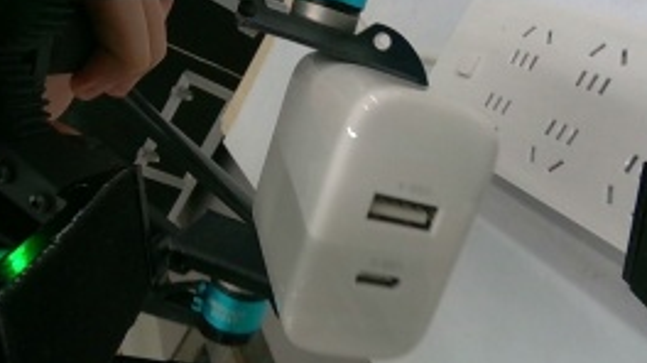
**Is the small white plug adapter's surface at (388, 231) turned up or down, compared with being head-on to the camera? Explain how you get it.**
Normal (right, down, forward): x=0.13, y=0.35, z=-0.93
Result: down

